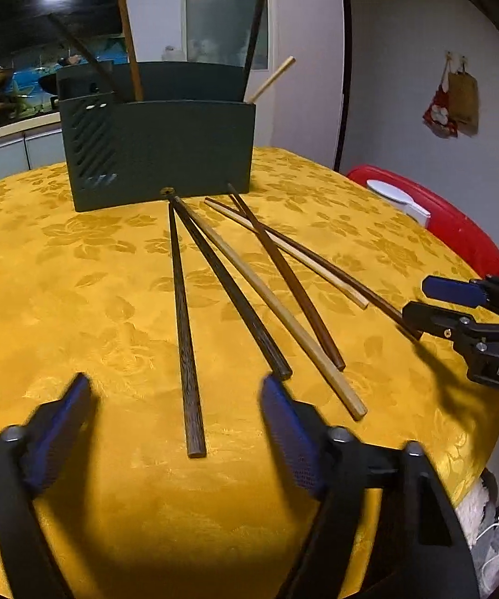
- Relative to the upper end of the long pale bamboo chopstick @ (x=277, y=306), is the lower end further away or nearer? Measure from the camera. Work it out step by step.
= Ends: lower (x=363, y=417); upper (x=180, y=203)
Axis, upper to lower (right, down, forward): [0.50, 0.61, -0.62]
Result: nearer
